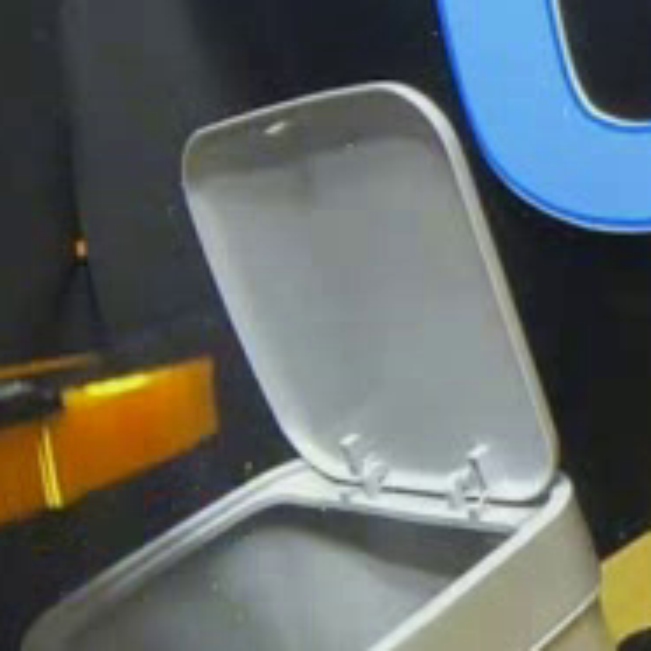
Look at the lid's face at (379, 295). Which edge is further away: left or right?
the left edge
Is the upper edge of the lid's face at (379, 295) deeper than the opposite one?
nope
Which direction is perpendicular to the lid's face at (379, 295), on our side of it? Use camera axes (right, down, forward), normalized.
x=-0.72, y=0.43, z=-0.55
